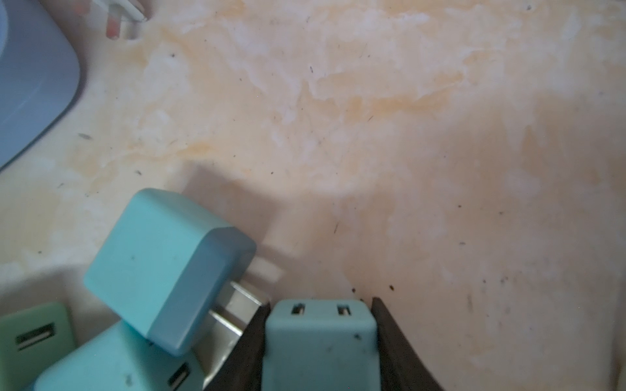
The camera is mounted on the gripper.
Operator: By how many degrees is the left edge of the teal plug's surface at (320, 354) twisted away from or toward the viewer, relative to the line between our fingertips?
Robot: 1 degree away
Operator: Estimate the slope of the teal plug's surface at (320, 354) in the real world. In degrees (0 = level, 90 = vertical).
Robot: 3 degrees
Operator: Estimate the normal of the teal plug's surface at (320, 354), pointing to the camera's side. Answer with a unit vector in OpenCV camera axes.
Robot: x=-0.02, y=-0.13, z=-0.99
